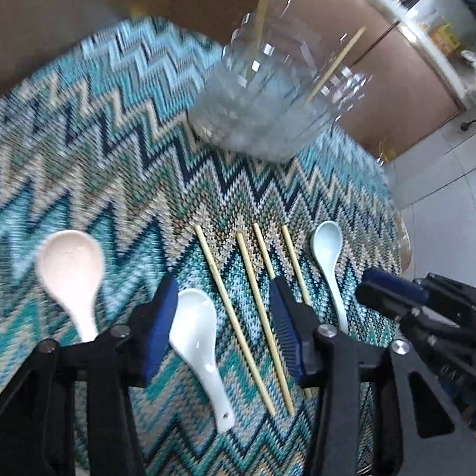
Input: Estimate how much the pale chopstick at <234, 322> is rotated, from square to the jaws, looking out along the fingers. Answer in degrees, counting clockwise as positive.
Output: -24
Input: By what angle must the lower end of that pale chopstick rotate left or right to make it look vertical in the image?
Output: turn it left by 22 degrees
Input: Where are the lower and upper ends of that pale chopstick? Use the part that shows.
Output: <274, 416> and <197, 224>
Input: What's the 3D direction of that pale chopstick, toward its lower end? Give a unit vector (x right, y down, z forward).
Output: x=0.37, y=0.92, z=-0.13
